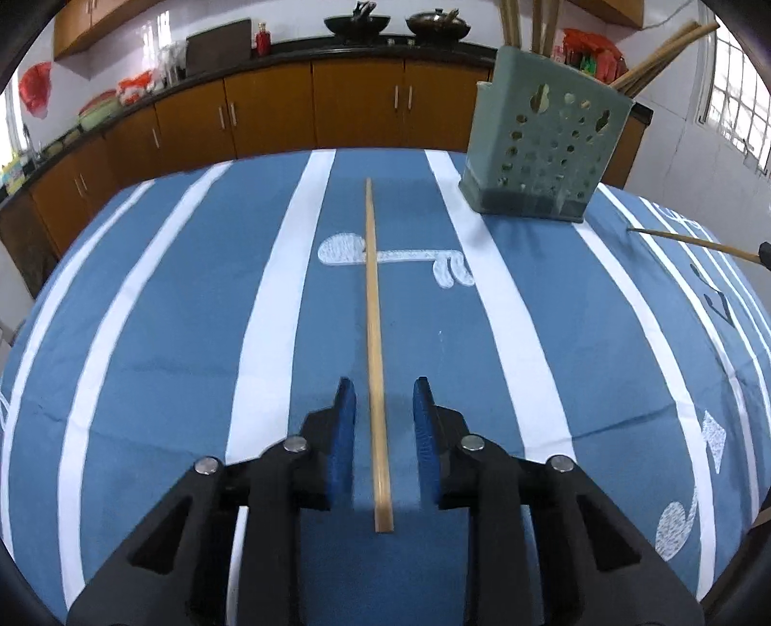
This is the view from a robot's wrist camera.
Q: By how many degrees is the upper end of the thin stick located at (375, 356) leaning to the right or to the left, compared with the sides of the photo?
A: left by 2 deg
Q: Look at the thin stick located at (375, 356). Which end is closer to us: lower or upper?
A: lower
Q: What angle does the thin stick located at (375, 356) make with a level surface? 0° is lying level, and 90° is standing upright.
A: 0 deg
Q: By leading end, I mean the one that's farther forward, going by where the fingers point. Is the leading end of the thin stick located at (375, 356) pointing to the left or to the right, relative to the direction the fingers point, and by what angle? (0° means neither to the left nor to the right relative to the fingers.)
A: left by 4 deg
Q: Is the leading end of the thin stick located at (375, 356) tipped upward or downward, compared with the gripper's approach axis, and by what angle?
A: up by 35 deg
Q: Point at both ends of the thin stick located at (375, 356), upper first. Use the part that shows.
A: (369, 178) and (384, 532)
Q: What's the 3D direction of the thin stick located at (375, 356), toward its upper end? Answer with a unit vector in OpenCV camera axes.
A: [-0.06, -0.77, 0.63]
